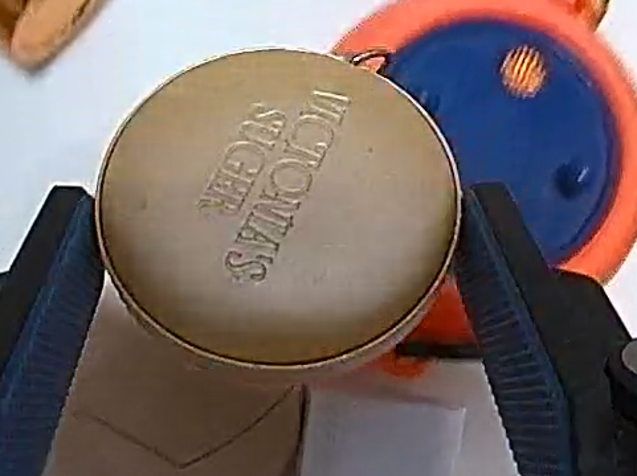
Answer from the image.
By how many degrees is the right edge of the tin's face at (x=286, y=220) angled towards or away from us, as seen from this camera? 0°.
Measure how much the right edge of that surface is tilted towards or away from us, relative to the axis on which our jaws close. 0°.
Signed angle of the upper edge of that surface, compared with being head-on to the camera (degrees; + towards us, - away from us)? -19
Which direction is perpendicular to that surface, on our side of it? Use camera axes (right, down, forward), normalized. (0.04, -0.30, -0.95)
